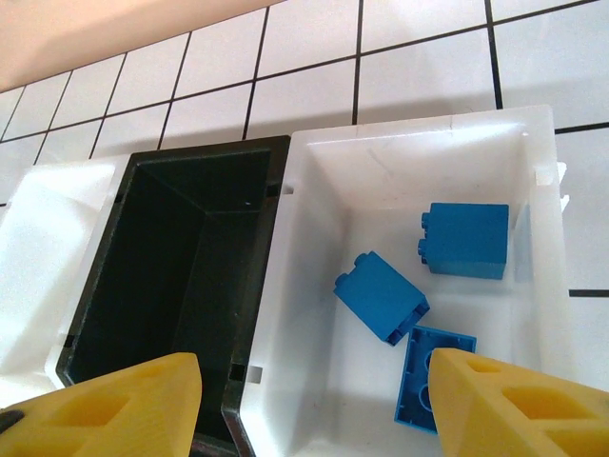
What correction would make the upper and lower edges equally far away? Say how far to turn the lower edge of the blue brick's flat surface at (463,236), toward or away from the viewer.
turn it 21° away from the viewer

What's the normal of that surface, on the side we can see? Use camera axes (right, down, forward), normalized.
[-0.38, -0.38, -0.84]

